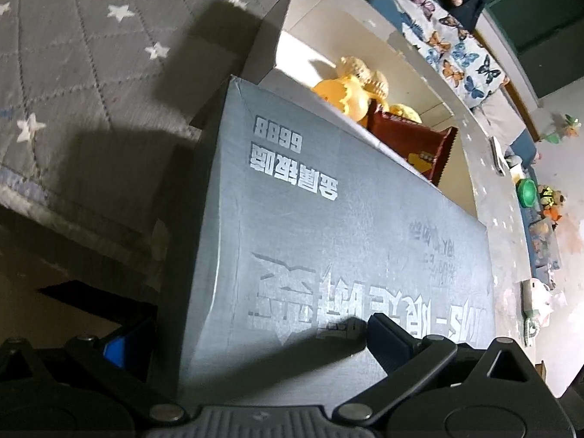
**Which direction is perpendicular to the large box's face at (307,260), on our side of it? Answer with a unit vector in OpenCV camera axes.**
(0.56, -0.22, -0.80)

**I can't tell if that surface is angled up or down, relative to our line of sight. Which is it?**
up

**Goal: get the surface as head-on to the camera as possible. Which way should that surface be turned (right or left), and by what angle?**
turn it left by 37 degrees

